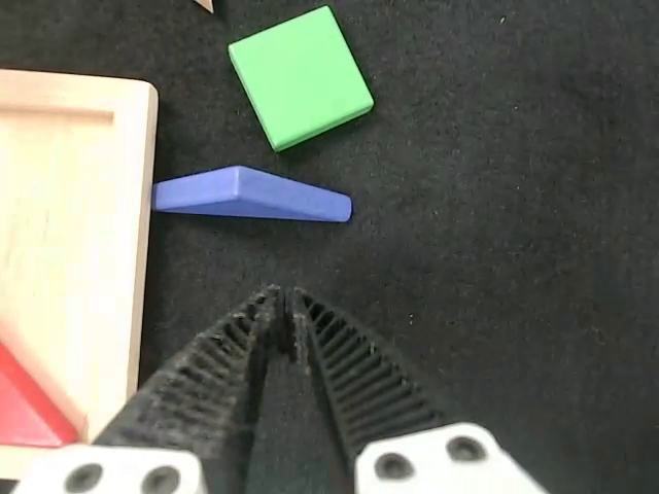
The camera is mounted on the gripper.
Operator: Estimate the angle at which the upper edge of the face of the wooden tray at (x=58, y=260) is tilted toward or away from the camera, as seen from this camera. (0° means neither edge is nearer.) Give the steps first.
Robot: Normal (right, down, forward): x=0.06, y=-0.05, z=-1.00
Result: 2 degrees away
